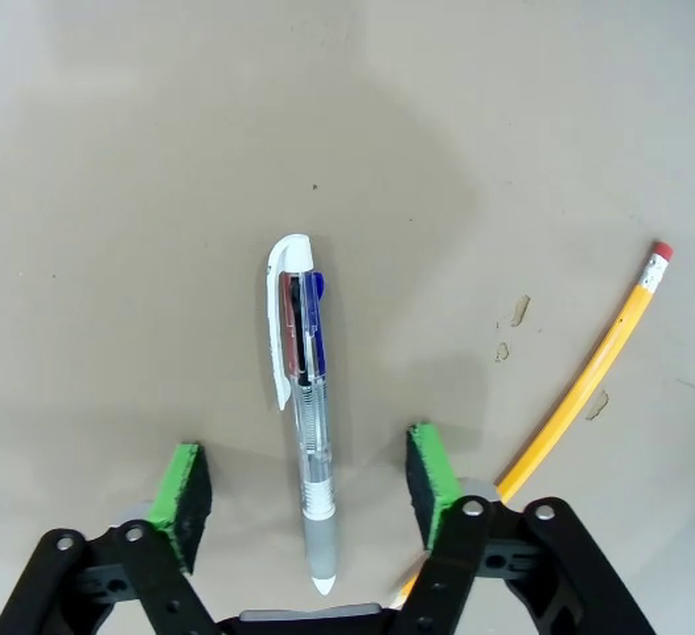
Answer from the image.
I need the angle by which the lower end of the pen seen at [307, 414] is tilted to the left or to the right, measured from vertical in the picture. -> 7° right.
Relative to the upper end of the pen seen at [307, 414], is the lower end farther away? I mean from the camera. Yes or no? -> Yes.
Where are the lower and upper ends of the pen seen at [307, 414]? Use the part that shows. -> [328, 594] and [285, 235]
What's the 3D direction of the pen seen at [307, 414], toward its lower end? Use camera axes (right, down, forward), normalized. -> x=0.07, y=0.93, z=0.37
